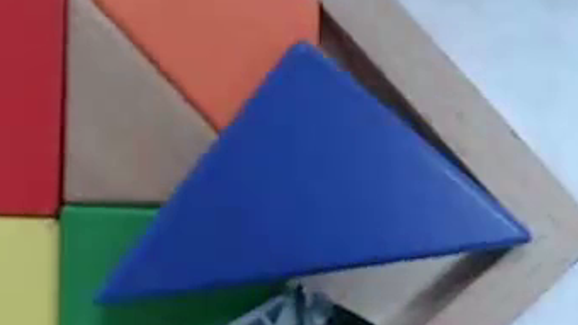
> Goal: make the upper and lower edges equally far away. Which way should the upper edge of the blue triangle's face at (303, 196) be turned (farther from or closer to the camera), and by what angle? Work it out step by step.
Normal (right, down, forward): [0.01, -0.05, -1.00]
Result: Turn it closer to the camera by 1 deg.
